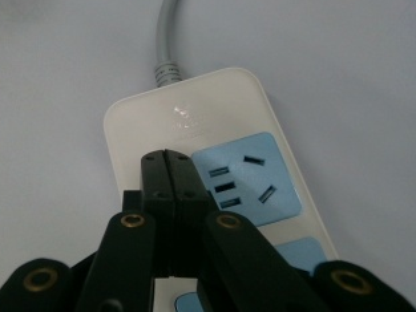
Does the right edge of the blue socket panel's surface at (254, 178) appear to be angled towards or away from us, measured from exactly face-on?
away from us

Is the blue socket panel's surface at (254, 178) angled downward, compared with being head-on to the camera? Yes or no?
no

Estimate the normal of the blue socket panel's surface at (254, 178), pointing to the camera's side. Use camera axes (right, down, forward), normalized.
x=0.11, y=-0.27, z=-0.96

